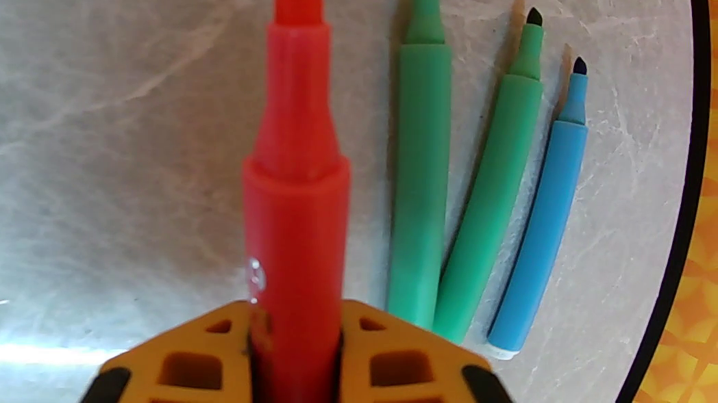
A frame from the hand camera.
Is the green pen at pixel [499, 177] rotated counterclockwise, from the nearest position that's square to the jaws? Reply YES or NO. NO
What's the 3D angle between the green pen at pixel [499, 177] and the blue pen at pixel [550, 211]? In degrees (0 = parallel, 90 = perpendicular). 5°.
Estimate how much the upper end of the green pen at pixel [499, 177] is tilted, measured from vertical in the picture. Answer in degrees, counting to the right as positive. 17
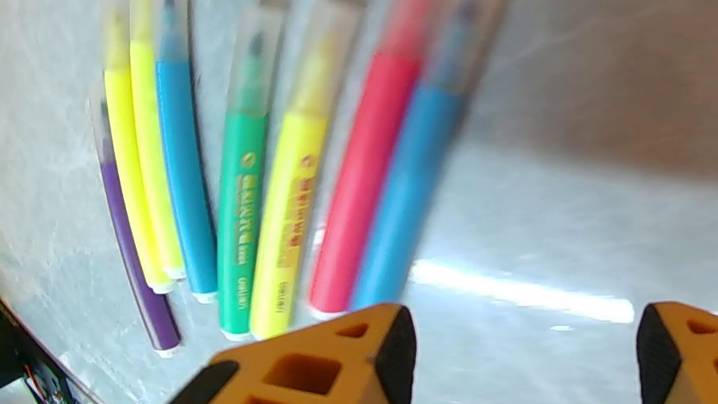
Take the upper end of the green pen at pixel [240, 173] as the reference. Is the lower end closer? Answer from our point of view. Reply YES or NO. NO
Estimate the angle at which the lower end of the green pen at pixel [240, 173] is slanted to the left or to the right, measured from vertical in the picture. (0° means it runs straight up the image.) 4° to the left.
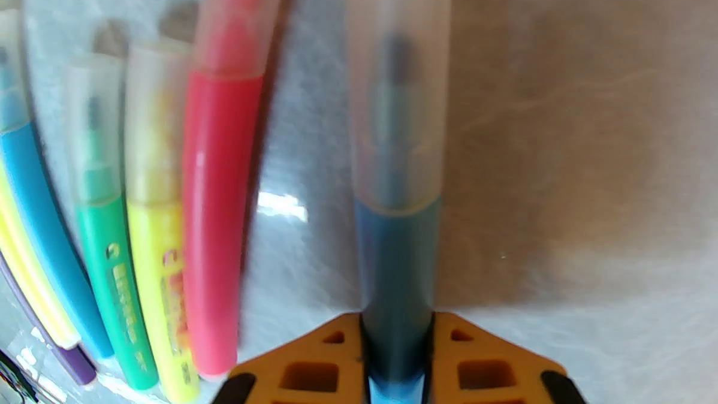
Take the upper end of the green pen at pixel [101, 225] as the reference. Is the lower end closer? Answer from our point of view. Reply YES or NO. NO
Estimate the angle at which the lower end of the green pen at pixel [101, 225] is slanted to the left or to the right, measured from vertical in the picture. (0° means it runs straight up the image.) 8° to the right.
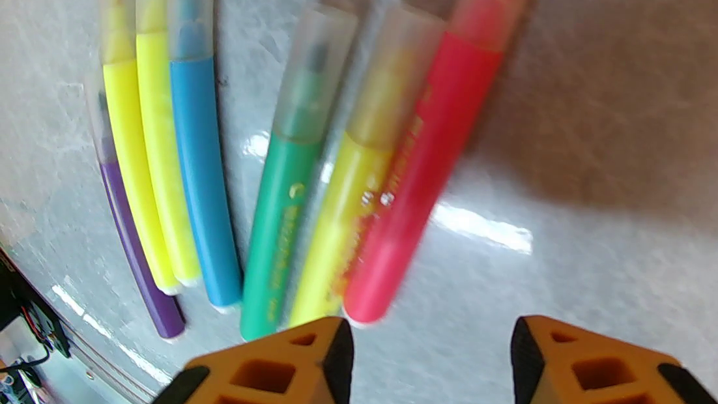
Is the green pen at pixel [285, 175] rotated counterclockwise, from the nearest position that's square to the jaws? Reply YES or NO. NO
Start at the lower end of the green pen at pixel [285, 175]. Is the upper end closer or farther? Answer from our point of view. Closer.
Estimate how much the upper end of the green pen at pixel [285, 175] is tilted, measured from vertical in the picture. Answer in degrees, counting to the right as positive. 12
